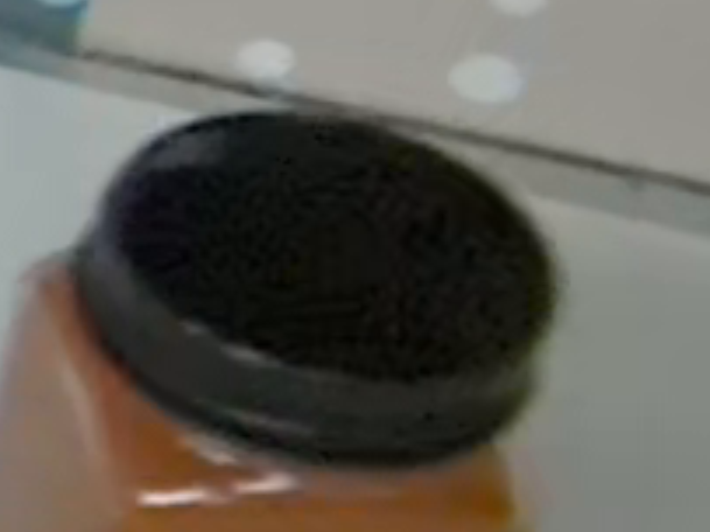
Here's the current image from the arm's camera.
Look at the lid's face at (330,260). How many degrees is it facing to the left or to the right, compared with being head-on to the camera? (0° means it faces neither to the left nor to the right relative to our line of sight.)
to the right by 11 deg

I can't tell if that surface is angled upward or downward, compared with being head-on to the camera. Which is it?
upward

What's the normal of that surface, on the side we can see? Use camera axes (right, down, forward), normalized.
x=0.16, y=-0.61, z=-0.77

